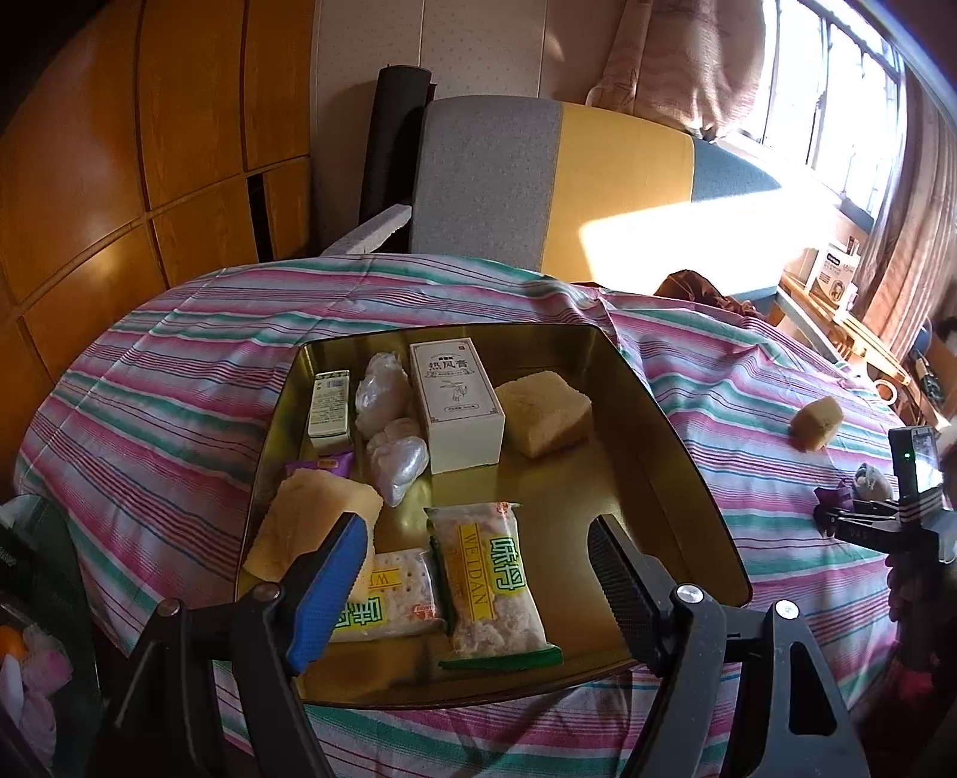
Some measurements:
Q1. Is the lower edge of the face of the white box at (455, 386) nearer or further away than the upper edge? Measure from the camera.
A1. Nearer.

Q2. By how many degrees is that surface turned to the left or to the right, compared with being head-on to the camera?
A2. Right by 2°.

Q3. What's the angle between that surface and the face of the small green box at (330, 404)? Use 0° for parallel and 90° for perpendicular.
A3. 1°.

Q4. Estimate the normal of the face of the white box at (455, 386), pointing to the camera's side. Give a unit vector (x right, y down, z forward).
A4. x=0.07, y=-0.75, z=-0.66

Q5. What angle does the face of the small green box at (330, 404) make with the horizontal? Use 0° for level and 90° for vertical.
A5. 1°.

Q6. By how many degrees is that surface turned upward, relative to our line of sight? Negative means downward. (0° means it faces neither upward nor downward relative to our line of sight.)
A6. 47

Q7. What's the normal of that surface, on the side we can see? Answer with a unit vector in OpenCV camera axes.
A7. x=0.06, y=-0.75, z=-0.66

